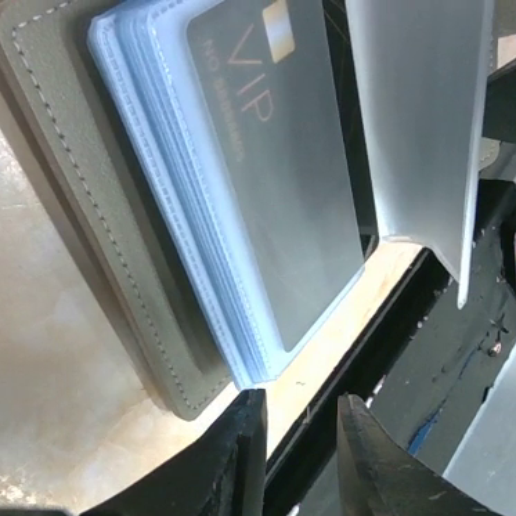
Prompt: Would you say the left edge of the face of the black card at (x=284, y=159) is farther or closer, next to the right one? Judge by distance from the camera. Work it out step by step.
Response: Normal (right, down, forward): [0.77, 0.17, -0.62]
Result: closer

